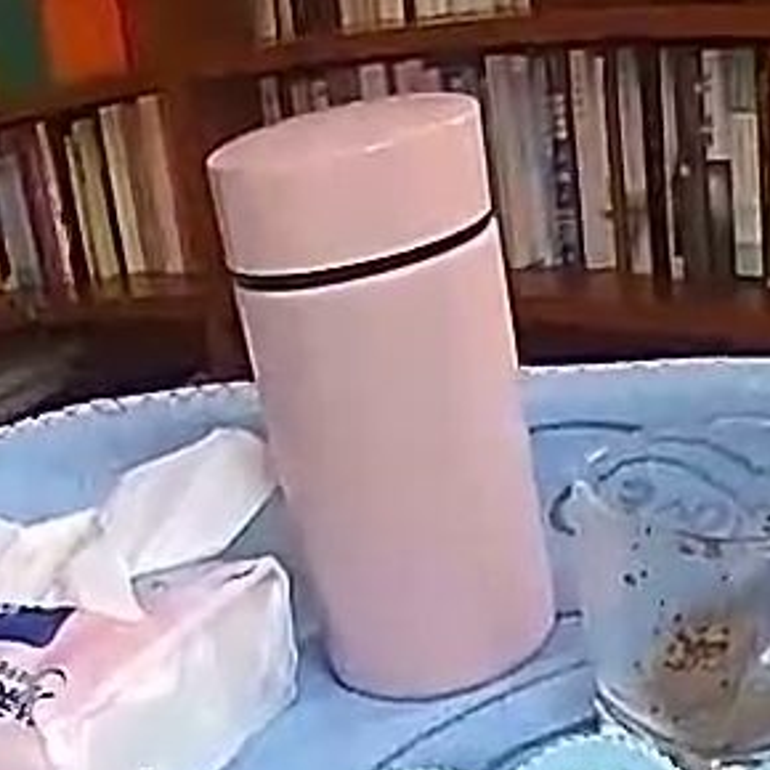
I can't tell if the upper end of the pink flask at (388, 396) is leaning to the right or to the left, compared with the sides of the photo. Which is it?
left
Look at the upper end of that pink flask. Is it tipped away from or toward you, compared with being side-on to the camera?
toward
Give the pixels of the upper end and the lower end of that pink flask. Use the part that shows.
(334, 106) and (451, 691)
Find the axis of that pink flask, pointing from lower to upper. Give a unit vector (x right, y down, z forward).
(-0.20, -0.90, -0.40)
